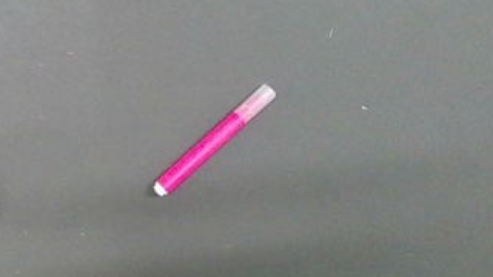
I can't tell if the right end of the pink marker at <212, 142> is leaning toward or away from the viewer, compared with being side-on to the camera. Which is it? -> Away from the viewer.
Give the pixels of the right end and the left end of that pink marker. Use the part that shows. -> <271, 88> and <156, 193>
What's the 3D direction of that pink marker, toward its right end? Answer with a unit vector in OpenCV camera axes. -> (0.71, -0.68, 0.19)
